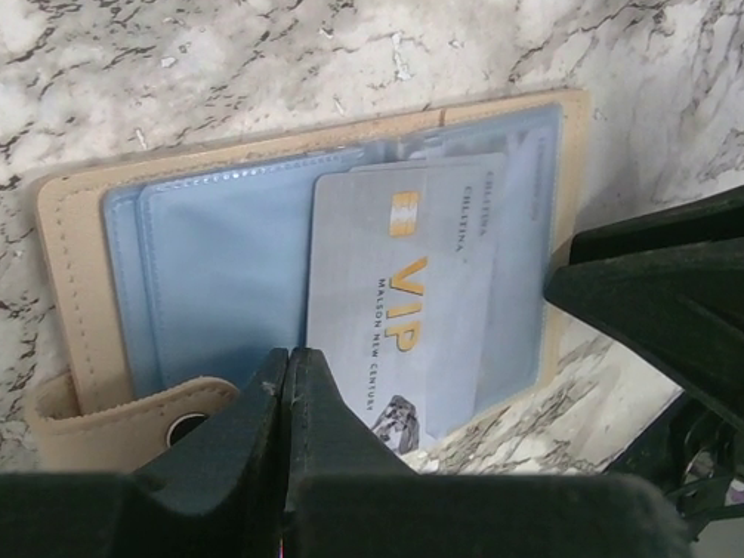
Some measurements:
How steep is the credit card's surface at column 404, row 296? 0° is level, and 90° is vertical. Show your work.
Normal (right, down, forward): x=0.63, y=0.28, z=-0.73
Up: x=0.61, y=0.30, z=-0.74
Result: 1°
